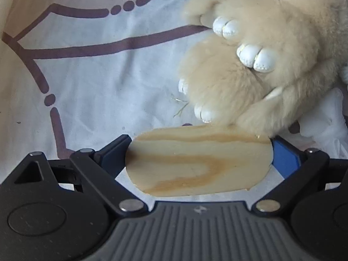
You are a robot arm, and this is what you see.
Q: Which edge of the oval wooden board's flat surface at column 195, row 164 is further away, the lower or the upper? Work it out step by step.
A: Normal (right, down, forward): x=-0.10, y=0.24, z=-0.97
Result: The lower edge
